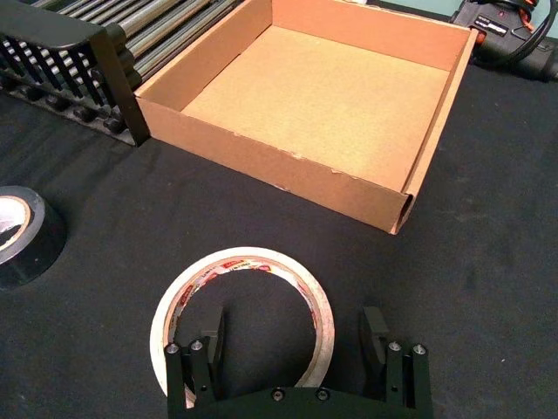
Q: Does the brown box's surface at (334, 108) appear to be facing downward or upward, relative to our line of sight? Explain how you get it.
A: Normal (right, down, forward): [-0.02, -0.58, -0.81]
Result: upward
